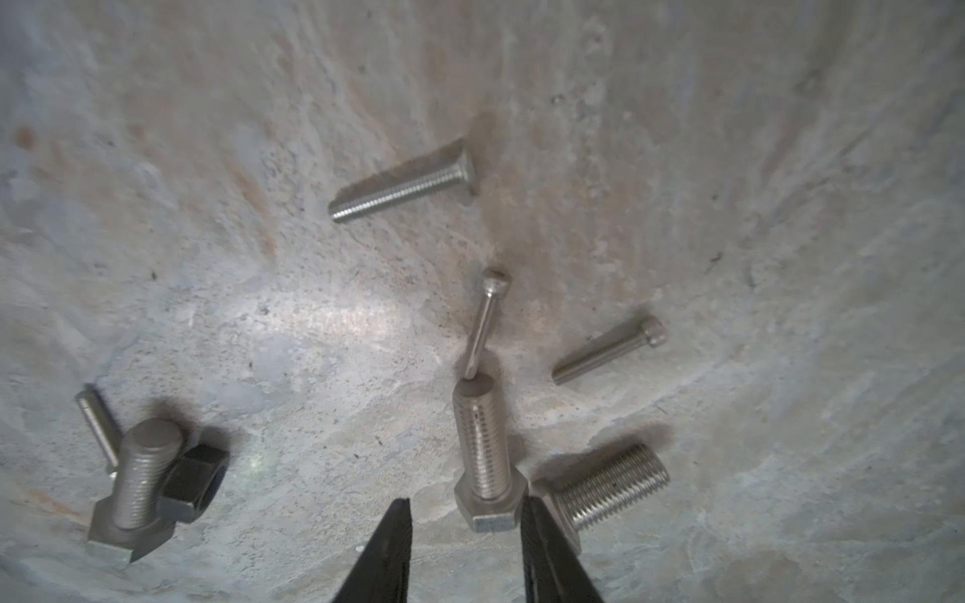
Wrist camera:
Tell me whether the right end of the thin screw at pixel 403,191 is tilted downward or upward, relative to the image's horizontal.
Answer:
Up
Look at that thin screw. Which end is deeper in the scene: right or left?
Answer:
Left
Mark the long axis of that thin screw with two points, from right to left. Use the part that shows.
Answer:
473,166 and 330,217
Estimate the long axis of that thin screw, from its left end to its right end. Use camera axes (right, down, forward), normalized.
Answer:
[0.96, -0.25, -0.12]
